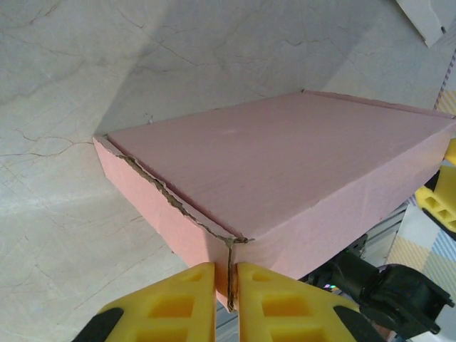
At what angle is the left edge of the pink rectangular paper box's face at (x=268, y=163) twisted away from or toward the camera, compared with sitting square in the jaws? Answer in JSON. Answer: {"direction": "none", "degrees": 0}
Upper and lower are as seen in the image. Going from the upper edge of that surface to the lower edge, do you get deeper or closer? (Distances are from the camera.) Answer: Closer.
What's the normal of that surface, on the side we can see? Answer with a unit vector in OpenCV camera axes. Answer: (-0.01, -0.88, -0.47)
